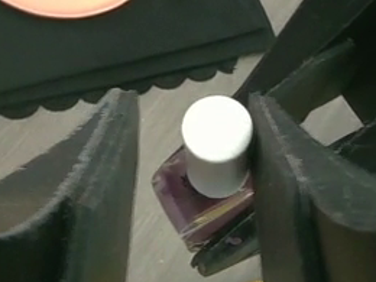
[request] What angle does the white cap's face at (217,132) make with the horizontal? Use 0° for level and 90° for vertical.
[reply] 13 deg
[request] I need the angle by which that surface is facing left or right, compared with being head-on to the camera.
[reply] 6 deg right
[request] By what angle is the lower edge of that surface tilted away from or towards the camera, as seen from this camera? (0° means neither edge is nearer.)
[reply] 19 deg towards
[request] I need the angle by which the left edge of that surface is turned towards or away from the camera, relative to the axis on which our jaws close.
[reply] 4 deg towards
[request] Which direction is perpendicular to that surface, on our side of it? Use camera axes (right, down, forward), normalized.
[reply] x=0.05, y=-0.32, z=-0.95
